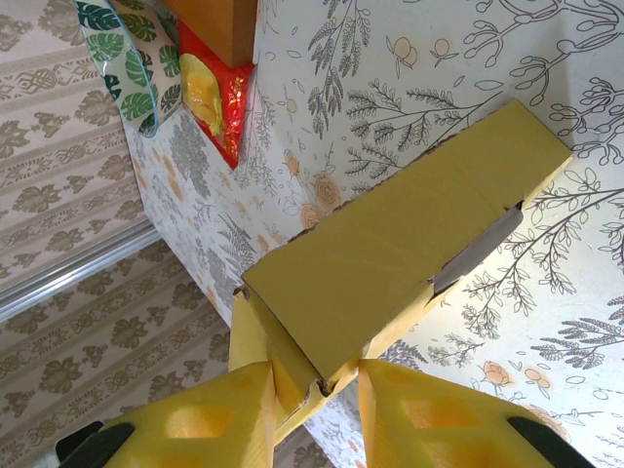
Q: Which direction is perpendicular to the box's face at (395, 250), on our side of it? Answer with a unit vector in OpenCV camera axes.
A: [0.19, -0.53, -0.83]
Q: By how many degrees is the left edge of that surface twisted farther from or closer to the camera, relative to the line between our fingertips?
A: Closer by 12 degrees
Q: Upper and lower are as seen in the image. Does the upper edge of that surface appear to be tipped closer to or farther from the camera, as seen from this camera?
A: Farther
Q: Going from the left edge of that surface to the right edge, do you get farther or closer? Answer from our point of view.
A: Farther
